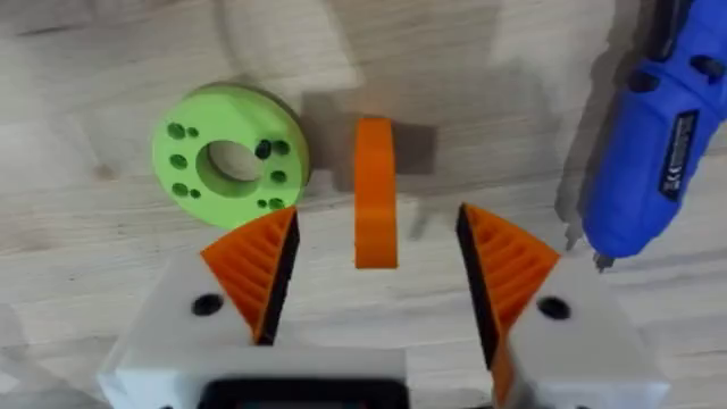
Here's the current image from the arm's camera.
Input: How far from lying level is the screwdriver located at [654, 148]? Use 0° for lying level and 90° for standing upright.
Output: 3 deg.
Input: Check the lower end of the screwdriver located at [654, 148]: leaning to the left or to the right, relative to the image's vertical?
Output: Left.
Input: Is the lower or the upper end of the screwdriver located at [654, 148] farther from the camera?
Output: Lower.
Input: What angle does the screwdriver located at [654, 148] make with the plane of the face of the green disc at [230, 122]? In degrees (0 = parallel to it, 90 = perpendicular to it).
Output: 3 deg.
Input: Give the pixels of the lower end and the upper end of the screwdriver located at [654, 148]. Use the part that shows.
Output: [607, 273] and [711, 0]
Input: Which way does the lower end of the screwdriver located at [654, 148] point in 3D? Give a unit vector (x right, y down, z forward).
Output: (-0.02, 0.87, 0.48)
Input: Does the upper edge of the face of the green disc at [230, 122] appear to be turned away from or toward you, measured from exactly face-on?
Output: Toward.
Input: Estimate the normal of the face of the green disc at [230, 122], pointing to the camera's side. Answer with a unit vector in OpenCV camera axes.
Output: (-0.02, 0.53, -0.85)
